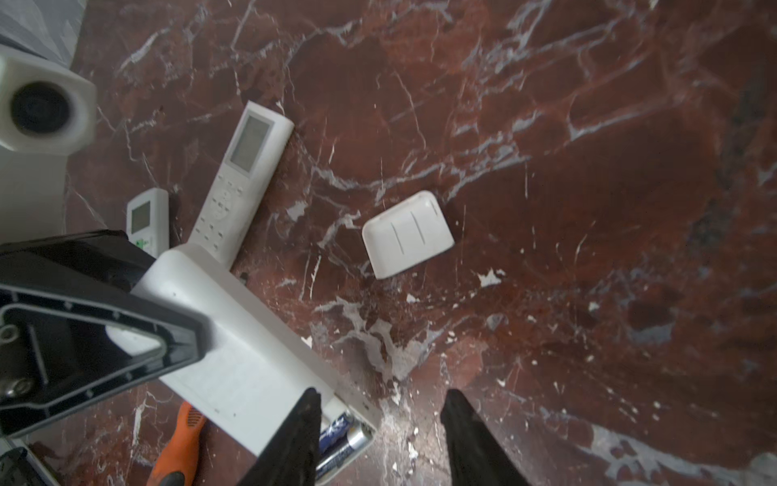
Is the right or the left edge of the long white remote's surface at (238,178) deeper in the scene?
Left.
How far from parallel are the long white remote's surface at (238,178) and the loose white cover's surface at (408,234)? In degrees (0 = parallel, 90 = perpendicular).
14 deg.
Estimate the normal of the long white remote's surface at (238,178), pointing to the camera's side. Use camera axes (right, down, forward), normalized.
[-0.35, -0.15, -0.92]
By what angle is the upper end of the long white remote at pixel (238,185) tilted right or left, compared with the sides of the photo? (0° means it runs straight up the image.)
21 deg right.
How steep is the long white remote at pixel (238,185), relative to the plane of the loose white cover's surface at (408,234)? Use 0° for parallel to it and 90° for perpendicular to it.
8 deg.
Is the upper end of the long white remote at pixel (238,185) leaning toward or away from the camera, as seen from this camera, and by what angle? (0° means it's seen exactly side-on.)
3 deg toward.
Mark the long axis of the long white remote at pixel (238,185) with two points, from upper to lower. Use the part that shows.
(268,107) and (208,264)
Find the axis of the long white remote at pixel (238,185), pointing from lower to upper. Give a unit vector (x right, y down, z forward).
[0.40, -0.92, -0.02]
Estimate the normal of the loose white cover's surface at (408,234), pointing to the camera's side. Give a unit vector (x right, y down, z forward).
[-0.24, 0.06, -0.97]
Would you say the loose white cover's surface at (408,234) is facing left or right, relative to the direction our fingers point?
Left.
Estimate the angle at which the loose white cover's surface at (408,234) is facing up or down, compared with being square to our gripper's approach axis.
23 deg up.
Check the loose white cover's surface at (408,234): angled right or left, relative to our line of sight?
Left.
